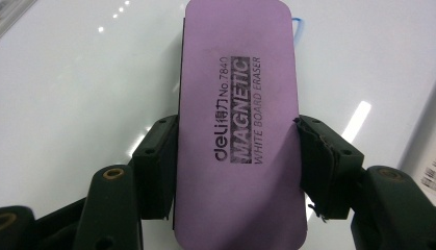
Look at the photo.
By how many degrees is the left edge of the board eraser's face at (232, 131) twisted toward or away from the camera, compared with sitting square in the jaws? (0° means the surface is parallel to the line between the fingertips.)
3 degrees toward the camera
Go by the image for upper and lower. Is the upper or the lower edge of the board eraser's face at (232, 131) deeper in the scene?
the upper edge
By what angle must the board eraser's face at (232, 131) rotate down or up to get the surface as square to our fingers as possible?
turn it 30 degrees down
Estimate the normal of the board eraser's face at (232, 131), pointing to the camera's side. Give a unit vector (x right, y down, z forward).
x=0.06, y=-0.21, z=-0.98
